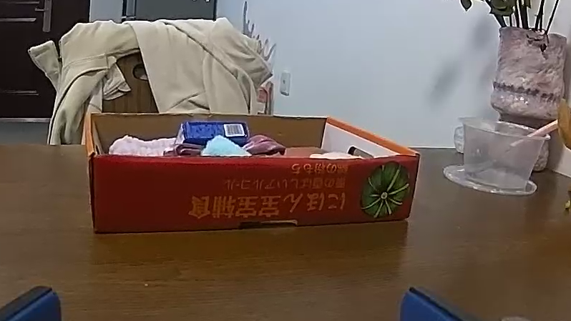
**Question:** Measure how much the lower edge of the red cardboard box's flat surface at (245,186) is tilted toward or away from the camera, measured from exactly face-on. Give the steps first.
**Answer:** Normal (right, down, forward): (0.34, 0.28, -0.90)
Result: 20° away from the camera.

